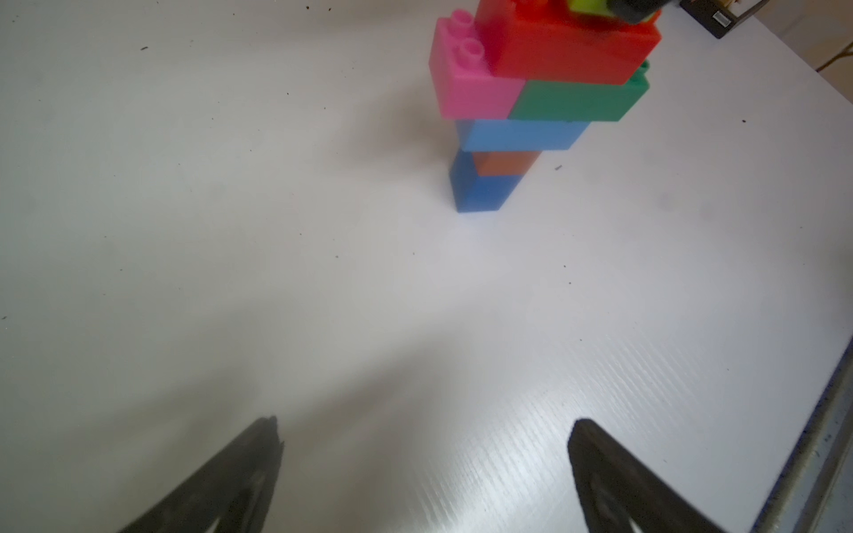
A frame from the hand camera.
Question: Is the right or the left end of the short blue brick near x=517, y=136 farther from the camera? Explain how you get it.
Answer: Ends: right x=587, y=134; left x=455, y=137
Axis, left to right (right, down, forward): x=0.97, y=-0.10, z=0.20
Result: Right.

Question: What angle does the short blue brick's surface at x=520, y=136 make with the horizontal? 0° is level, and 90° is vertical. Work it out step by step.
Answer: Normal (right, down, forward): x=0.17, y=0.91, z=-0.36
Up: x=0.19, y=-0.35, z=-0.92
Result: 87°.

